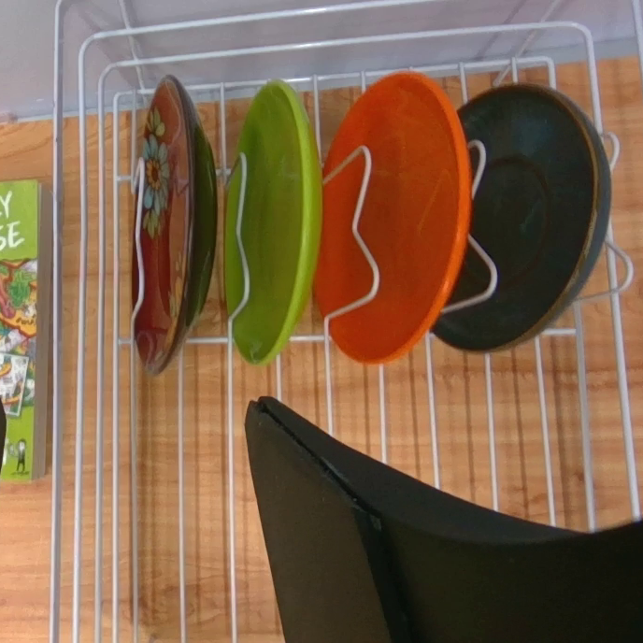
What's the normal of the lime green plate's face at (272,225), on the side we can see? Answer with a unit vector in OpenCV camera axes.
(-0.90, -0.03, -0.43)

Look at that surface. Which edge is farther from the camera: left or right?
the left edge

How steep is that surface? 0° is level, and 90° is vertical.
74 degrees

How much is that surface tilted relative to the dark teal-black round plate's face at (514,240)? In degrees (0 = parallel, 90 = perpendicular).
12 degrees

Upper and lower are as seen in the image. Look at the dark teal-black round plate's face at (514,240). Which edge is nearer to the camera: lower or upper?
the lower edge

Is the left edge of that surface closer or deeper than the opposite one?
deeper

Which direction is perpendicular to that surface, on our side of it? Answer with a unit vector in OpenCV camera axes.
(-0.80, -0.09, -0.60)

